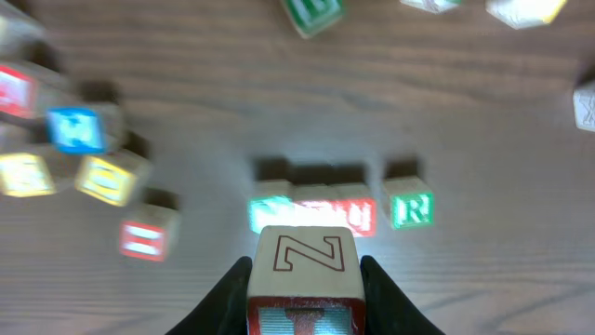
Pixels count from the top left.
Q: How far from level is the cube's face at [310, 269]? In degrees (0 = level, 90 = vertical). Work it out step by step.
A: Normal (right, down, forward): x=-0.01, y=-0.91, z=-0.41
Up: x=0.00, y=0.32, z=-0.95
Result: 84°
